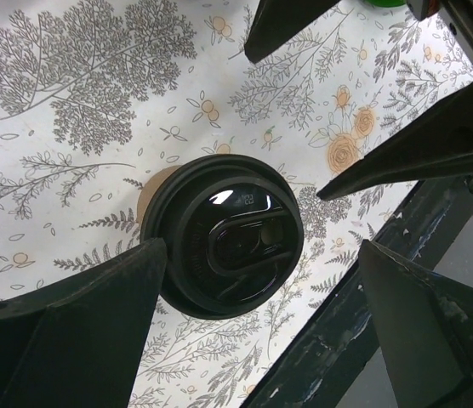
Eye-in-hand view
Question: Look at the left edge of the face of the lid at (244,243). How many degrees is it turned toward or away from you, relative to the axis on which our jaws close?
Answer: 29 deg toward

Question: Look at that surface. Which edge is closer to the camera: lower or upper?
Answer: upper

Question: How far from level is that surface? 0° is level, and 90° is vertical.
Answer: 3 deg

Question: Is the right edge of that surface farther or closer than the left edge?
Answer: farther

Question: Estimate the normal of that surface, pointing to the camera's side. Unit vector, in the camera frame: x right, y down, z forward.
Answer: (0.40, 0.15, -0.90)

